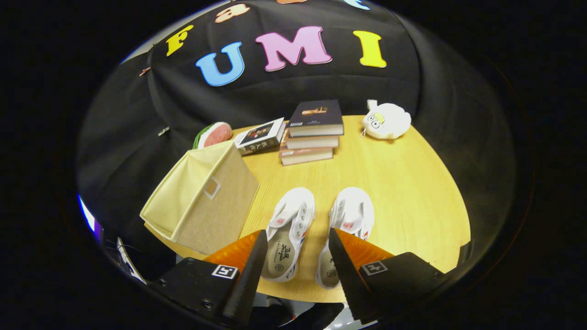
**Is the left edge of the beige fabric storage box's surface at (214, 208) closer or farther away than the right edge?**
closer

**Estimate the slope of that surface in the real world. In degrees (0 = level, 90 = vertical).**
88 degrees

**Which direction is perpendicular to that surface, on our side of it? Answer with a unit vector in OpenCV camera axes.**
[0.96, -0.05, -0.27]

